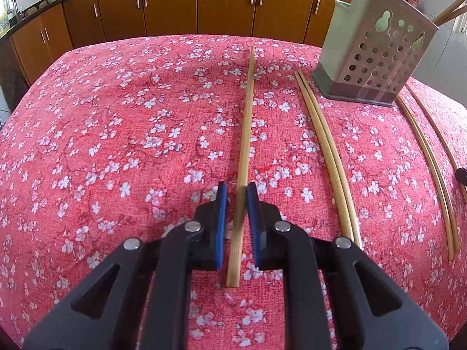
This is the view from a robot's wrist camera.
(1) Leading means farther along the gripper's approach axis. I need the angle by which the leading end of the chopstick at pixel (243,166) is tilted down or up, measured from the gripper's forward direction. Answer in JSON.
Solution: {"direction": "up", "degrees": 36}
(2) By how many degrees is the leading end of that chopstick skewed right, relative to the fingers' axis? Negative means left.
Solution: 7
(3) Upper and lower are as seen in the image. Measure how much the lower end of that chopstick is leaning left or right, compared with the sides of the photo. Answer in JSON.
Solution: {"direction": "left", "degrees": 5}
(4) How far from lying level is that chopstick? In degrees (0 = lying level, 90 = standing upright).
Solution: 0°
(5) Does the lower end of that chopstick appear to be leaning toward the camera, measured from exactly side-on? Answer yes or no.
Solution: yes
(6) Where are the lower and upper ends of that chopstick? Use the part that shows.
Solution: (232,287) and (252,45)
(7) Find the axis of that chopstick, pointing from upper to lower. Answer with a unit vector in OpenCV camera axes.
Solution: [-0.10, 0.87, -0.48]
